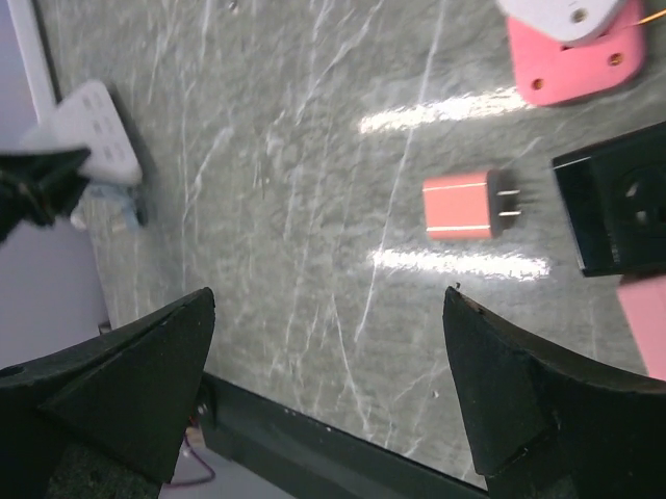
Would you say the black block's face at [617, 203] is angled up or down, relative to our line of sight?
Down
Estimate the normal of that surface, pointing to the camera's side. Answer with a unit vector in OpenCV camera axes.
x=-0.67, y=0.24, z=-0.70
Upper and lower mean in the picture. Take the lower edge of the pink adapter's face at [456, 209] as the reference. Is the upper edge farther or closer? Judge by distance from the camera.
Closer
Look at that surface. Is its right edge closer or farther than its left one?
Closer
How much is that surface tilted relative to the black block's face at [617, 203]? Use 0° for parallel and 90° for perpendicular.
2 deg
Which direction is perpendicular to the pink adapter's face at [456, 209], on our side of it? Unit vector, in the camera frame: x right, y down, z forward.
x=-0.65, y=0.21, z=-0.73
